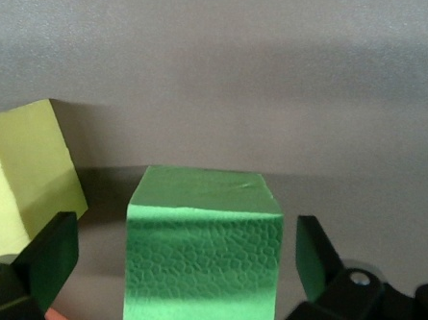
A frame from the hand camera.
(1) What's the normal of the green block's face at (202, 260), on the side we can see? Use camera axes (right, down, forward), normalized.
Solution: [0.02, 0.26, -0.97]
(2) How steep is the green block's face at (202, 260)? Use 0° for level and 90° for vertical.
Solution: 2 degrees.
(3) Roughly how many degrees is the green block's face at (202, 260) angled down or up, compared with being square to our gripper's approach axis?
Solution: 0 degrees.
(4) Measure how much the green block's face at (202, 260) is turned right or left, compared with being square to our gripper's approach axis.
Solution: Right by 1 degree.
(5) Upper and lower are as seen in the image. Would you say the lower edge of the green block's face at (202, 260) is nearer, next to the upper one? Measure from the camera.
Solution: No.
